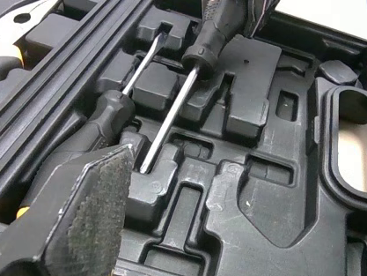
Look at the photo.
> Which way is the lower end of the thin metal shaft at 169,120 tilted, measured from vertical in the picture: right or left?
left
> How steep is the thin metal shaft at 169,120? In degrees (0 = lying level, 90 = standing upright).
17 deg
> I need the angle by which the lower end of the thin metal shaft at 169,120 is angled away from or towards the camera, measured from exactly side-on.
32 deg towards
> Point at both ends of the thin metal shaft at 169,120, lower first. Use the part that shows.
142,172 and 197,66
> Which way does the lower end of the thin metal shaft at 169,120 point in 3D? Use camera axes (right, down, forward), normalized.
[-0.38, 0.78, -0.50]
